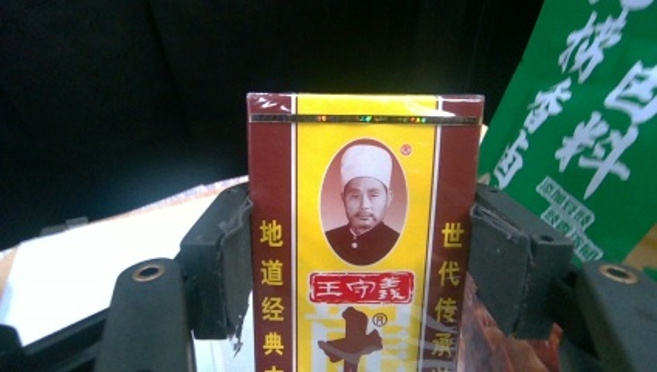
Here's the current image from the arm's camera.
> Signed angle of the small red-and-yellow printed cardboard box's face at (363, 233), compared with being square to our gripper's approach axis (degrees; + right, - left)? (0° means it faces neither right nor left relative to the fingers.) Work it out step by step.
Normal (right, down, forward): (0.00, 0.17, -0.98)
Fingers: (-0.01, -0.31, 0.95)
Result: -1
